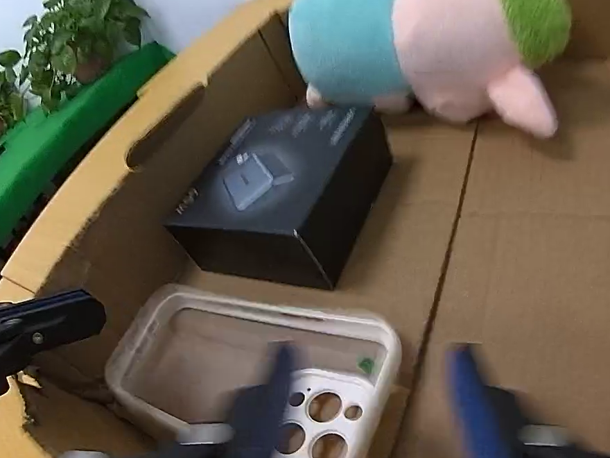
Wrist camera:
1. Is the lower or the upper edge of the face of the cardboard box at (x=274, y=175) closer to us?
lower
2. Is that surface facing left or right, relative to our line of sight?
left
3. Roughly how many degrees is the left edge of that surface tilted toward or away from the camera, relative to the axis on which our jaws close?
17° away
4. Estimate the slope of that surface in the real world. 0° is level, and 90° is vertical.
1°
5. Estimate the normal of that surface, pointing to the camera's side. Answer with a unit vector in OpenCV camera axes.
(-0.40, -0.65, -0.65)
